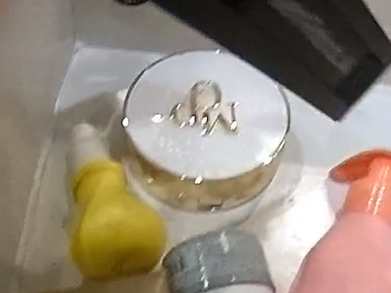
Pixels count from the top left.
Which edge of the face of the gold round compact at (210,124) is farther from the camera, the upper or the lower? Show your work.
Normal (right, down, forward): x=0.07, y=-0.54, z=-0.84
Result: The upper edge.
